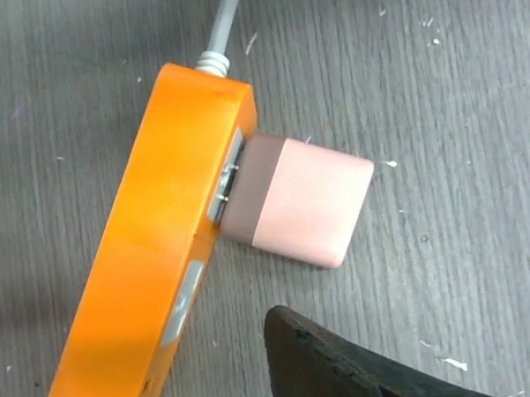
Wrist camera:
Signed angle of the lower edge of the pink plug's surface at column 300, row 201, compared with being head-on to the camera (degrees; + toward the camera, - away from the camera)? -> 7
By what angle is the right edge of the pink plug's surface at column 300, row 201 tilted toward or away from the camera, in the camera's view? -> 1° toward the camera
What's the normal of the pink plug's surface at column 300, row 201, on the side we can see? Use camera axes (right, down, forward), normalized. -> x=-0.09, y=-0.14, z=-0.99
